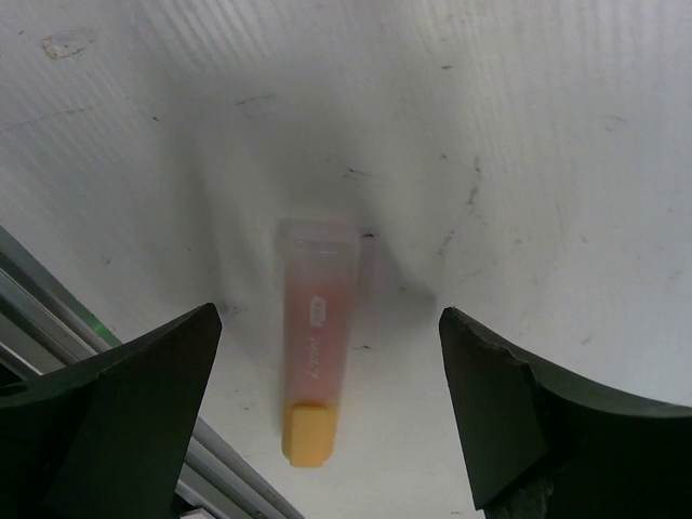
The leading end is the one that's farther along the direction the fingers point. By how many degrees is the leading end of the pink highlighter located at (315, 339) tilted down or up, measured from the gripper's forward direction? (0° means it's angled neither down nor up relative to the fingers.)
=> 63 degrees up.
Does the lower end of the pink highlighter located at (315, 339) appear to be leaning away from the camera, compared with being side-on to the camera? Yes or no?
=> Yes.
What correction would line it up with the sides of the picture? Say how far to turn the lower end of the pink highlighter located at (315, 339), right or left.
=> Turn it 4 degrees right.
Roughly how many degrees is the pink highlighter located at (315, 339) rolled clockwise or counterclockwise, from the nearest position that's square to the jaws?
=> 6 degrees clockwise.
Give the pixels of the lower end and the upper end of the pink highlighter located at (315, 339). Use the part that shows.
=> (305, 466) and (324, 222)
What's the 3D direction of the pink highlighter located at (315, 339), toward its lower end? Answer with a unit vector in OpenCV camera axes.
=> x=-0.09, y=0.92, z=0.39
